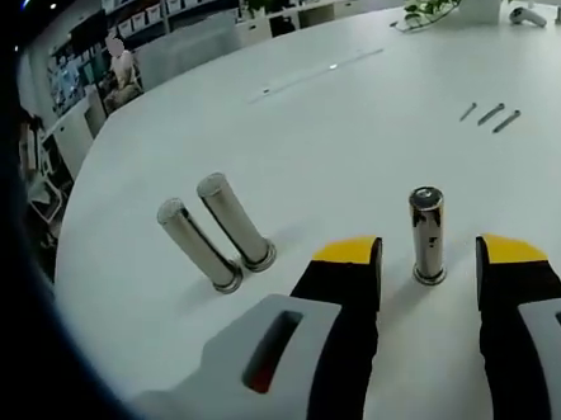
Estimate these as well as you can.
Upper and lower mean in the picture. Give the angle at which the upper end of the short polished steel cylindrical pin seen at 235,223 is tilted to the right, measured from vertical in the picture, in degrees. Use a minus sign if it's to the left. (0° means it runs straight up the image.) -34
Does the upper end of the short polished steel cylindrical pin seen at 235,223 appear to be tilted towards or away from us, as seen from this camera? Towards
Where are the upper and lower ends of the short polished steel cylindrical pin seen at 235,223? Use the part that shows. 207,176 and 268,267
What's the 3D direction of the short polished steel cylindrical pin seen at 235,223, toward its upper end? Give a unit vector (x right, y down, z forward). (-0.35, -0.68, -0.64)
